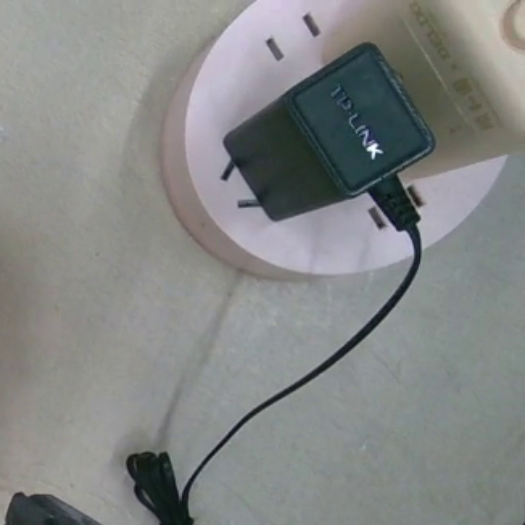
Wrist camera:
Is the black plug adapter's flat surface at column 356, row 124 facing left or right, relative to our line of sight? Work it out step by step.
Normal (right, down, forward): [0.31, -0.01, -0.95]
Result: Right
